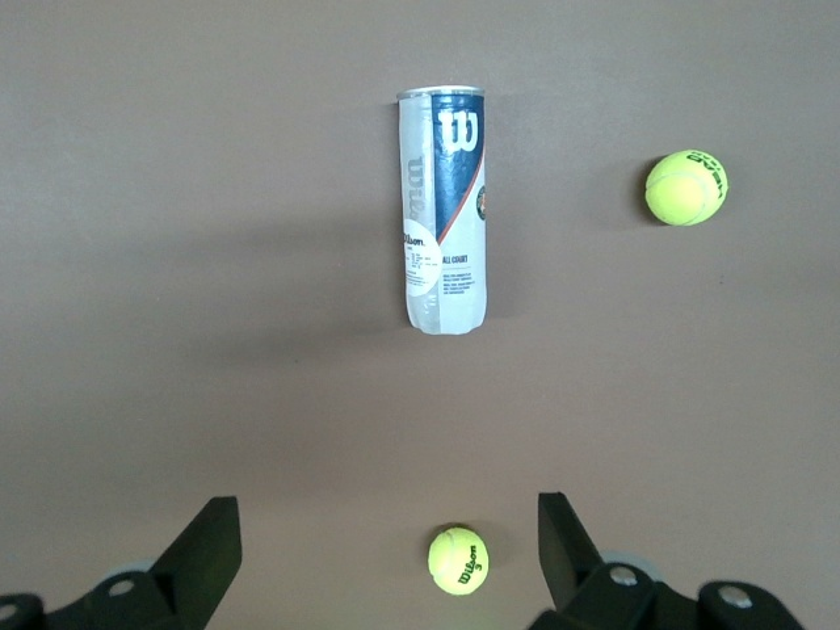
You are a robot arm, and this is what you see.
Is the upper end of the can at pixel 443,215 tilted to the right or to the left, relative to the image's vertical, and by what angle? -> 0°
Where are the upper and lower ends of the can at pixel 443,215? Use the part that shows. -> 443,85 and 443,334
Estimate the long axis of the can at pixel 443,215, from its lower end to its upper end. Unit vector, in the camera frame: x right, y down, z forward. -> [-0.02, -0.96, -0.28]
